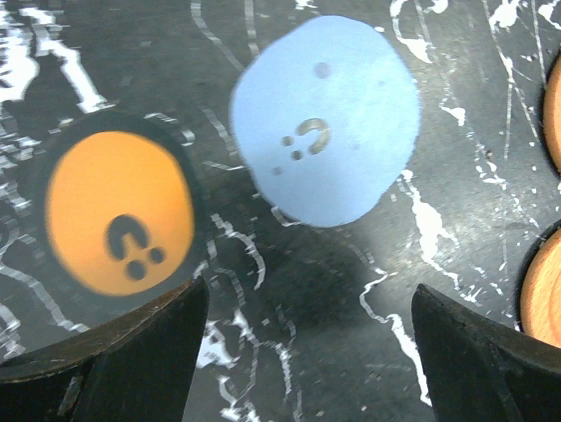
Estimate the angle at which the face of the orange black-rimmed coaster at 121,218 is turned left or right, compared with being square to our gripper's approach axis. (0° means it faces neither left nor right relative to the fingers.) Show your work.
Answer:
Normal (right, down, forward): (-0.04, 0.09, -0.99)
Fingers: (0.06, -0.71, 0.70)
Result: 4 degrees right.
